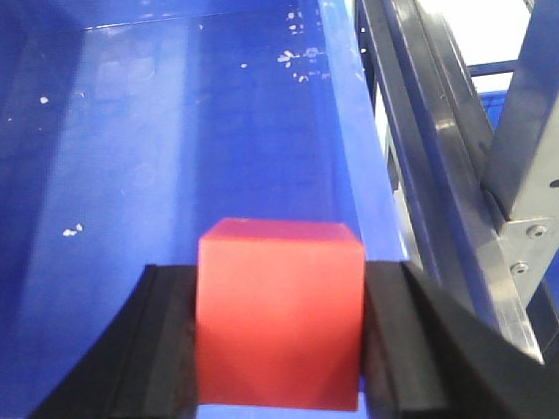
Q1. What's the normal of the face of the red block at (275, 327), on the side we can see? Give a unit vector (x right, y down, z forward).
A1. (0.01, 0.20, -0.98)

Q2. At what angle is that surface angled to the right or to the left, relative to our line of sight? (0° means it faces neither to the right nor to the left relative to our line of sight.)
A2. 0°

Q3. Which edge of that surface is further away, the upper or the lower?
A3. lower

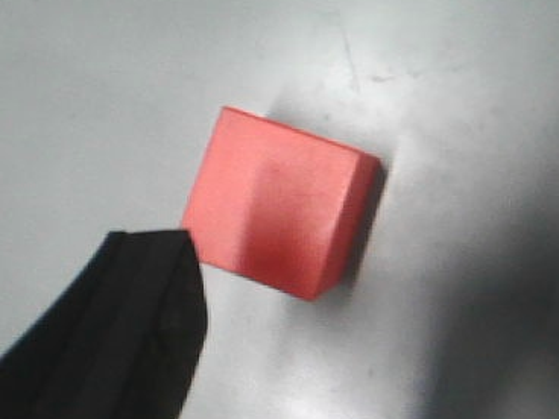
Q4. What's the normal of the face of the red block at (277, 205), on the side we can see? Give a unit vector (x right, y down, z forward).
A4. (-0.27, 0.03, -0.96)

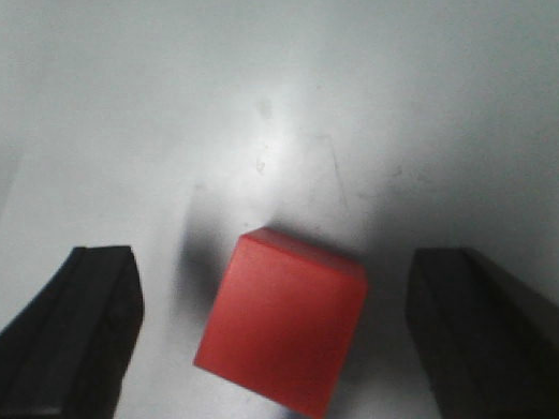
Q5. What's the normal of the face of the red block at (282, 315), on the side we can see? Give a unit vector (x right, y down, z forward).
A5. (-0.12, 0.10, -0.99)

